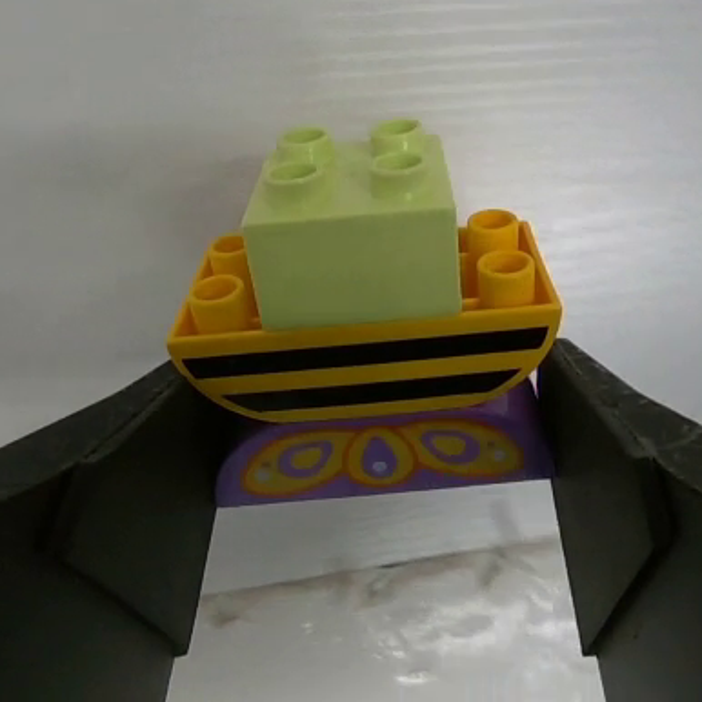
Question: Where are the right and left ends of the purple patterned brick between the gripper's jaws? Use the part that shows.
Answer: (546, 441) and (215, 471)

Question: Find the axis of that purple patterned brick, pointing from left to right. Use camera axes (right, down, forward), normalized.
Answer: [0.98, -0.10, -0.17]

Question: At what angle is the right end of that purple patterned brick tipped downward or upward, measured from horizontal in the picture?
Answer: up by 5°

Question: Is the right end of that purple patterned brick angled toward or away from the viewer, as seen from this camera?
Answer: toward

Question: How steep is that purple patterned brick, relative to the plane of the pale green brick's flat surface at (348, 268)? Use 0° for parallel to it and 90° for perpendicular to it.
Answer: 1°

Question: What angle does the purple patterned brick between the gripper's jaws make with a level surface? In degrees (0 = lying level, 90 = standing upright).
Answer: 12°

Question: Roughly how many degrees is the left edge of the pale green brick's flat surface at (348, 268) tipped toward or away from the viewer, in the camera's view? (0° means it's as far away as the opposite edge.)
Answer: away by 7°

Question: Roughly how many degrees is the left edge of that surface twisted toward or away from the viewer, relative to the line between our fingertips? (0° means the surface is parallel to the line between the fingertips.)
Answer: away by 1°

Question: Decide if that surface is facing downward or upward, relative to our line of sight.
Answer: down

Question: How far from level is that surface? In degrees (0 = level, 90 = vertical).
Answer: 17°

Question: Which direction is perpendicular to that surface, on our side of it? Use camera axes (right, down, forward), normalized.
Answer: [-0.09, 0.63, -0.77]

